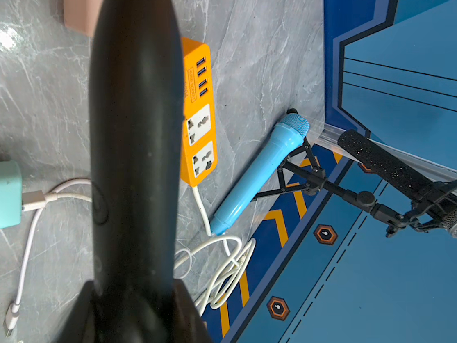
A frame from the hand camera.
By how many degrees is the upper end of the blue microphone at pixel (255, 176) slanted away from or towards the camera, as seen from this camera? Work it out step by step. Ends: upper (301, 116); lower (213, 232)
Axis, lower to upper (right, down, forward): x=0.61, y=-0.78, z=0.15
Result: 12° away from the camera
